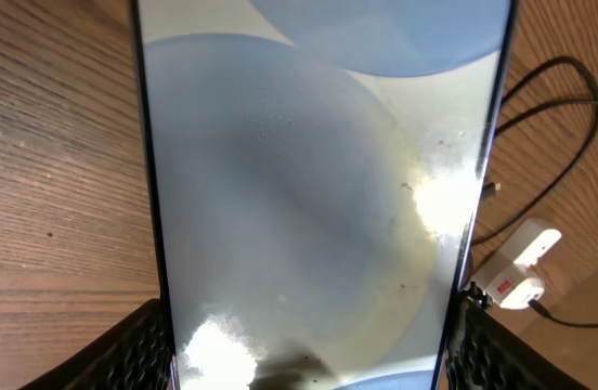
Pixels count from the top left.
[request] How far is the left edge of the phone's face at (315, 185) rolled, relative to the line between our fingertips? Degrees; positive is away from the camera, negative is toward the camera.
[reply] -3
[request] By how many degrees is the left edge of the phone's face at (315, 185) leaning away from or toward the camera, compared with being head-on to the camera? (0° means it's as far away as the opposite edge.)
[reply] Toward the camera by 6°.
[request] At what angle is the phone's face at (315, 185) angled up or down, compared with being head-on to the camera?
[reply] Down by 19°.
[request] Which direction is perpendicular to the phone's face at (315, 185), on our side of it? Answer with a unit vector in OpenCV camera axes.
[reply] x=0.05, y=0.35, z=-0.93
